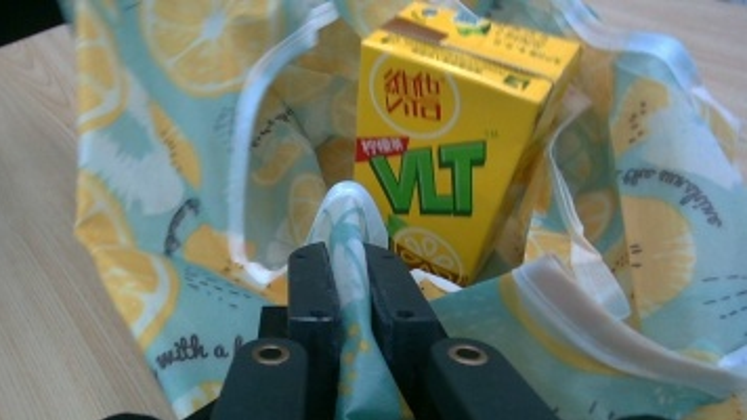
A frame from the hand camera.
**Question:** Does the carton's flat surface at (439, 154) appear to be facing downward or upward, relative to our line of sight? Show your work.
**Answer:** Normal (right, down, forward): x=-0.53, y=0.58, z=-0.62
Result: Downward.

